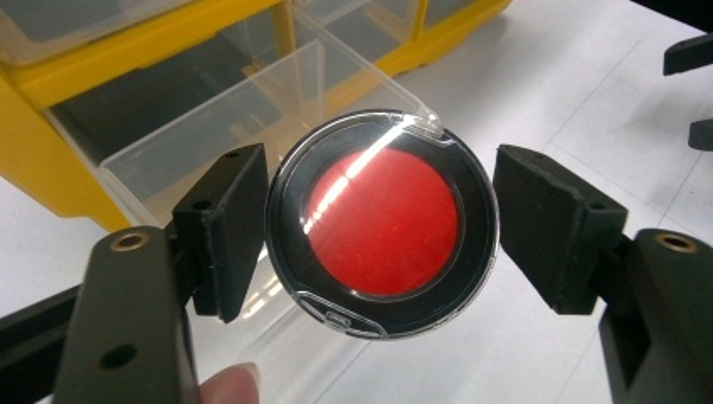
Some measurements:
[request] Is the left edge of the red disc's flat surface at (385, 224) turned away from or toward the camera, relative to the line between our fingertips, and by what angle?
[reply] 1° away
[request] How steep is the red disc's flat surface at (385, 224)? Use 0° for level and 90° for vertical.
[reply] 18°
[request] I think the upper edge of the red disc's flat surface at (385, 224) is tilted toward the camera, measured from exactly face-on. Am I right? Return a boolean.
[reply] False
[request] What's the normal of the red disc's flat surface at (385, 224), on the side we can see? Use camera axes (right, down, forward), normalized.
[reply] x=-0.01, y=-0.22, z=-0.97
